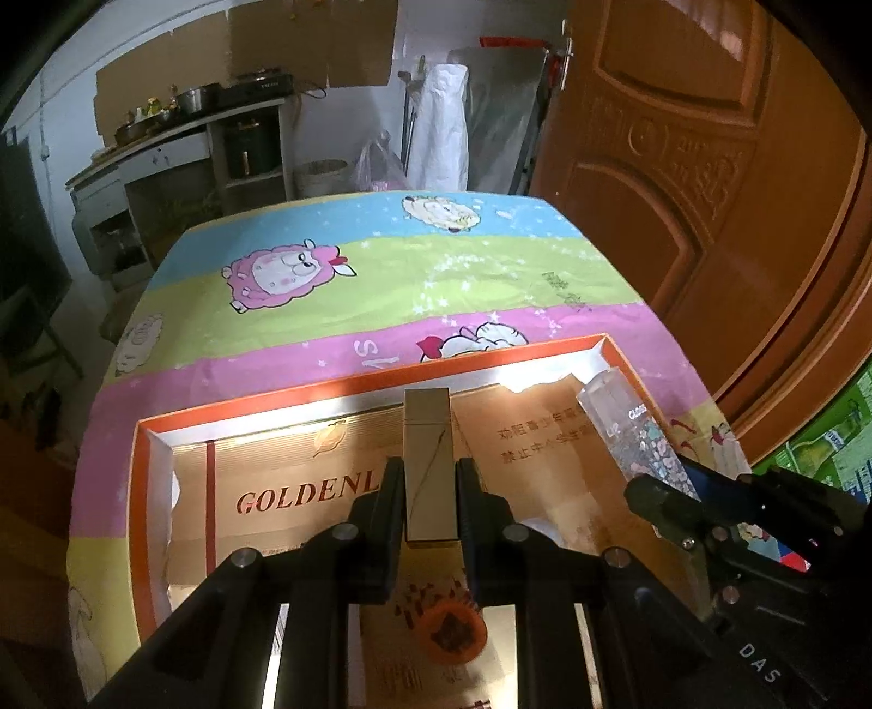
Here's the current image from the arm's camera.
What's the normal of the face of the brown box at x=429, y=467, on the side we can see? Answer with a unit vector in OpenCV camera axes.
[0.07, -0.64, -0.76]
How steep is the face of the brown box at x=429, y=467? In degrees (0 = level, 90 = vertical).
3 degrees.
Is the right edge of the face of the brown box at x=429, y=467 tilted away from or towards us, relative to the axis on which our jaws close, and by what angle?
Away by 3 degrees.
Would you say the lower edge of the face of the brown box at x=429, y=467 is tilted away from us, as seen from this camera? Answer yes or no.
No.
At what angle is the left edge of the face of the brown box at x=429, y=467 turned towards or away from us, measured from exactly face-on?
Towards by 3 degrees.
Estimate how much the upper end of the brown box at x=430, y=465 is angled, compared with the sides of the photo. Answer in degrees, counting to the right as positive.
-1
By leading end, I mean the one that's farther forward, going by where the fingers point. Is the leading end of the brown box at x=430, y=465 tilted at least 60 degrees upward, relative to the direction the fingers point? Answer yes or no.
No.
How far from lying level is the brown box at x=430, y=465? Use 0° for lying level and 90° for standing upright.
3 degrees.
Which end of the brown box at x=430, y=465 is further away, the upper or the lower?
Upper.
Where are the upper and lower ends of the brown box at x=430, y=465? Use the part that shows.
x=428, y=388 and x=432, y=541
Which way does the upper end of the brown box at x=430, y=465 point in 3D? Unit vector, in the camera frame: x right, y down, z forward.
[-0.03, -0.77, 0.64]
